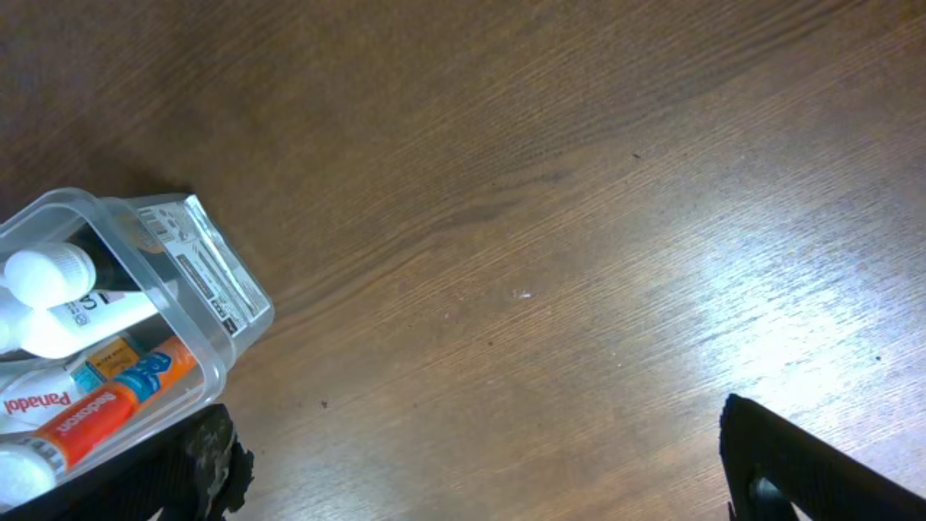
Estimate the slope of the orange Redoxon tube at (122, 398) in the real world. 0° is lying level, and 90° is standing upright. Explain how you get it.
Ends: right (187, 349); left (43, 457)
Axis, left to right (right, down, forward): x=0.08, y=-0.30, z=0.95
Up: x=-0.07, y=0.27, z=-0.96
Result: 88 deg
